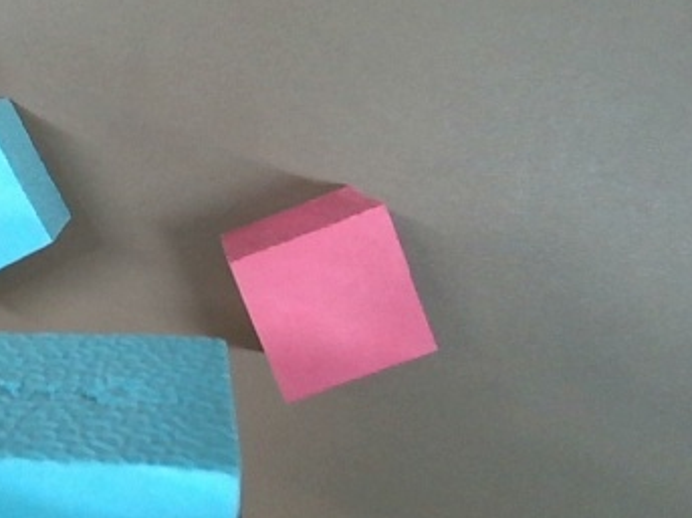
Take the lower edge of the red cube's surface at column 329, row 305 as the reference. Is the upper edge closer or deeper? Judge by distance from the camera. Closer.
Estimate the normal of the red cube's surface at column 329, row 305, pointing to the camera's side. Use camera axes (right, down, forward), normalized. (0.18, 0.21, -0.96)
